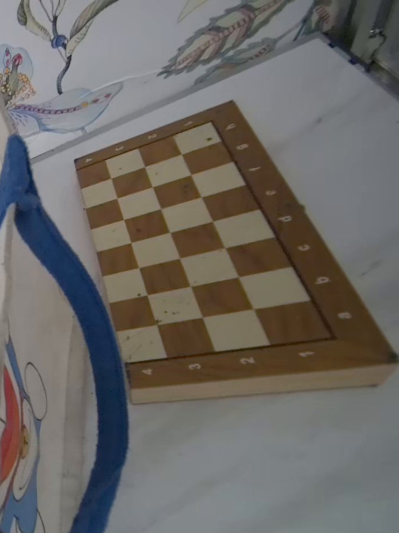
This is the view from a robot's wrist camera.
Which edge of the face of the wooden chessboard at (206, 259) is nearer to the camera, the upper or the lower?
lower
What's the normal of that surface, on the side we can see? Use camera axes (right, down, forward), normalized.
x=0.01, y=-0.58, z=-0.81
